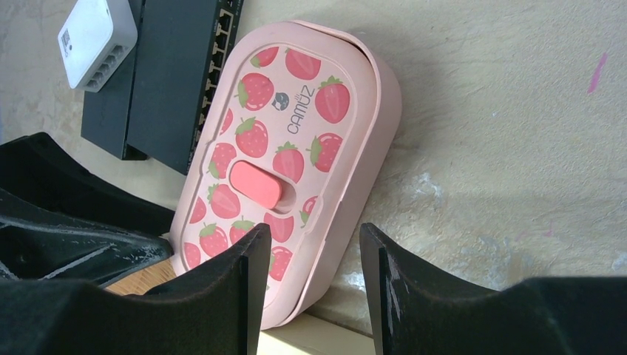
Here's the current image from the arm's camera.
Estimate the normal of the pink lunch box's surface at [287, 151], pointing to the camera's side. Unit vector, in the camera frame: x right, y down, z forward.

(-0.50, 0.05, -0.86)

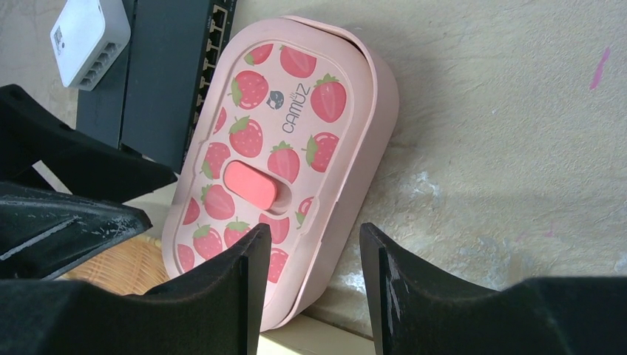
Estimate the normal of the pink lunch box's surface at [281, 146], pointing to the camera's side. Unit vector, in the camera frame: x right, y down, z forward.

(-0.37, 0.07, -0.93)

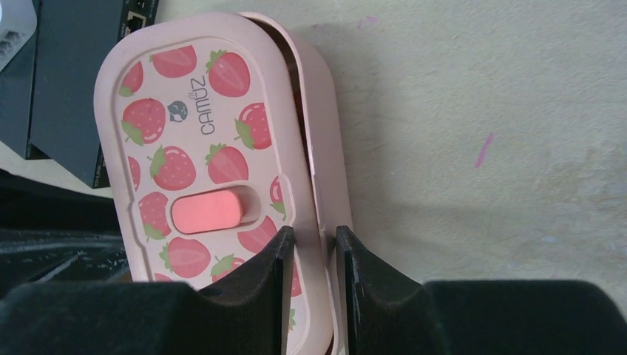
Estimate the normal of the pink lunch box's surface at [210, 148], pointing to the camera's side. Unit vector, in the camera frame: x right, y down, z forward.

(-0.17, 0.07, -0.98)

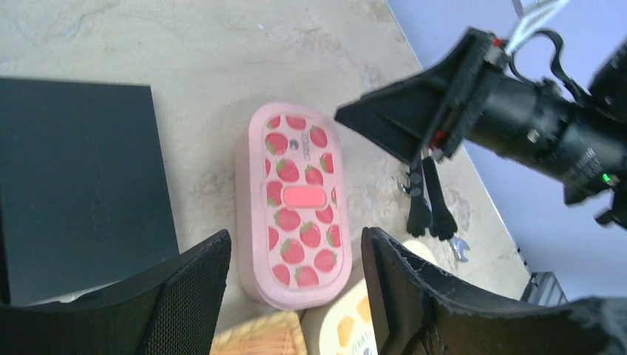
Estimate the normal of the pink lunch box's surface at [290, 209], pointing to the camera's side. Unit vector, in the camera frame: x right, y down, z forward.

(0.52, -0.26, -0.81)

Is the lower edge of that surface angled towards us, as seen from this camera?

Yes.

